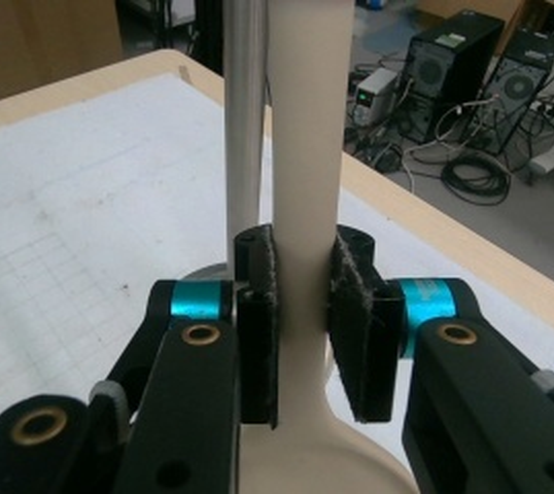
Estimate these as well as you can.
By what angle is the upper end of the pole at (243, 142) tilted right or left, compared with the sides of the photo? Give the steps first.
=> Ends: upper (250, 0); lower (238, 268)
Result: right by 2 degrees
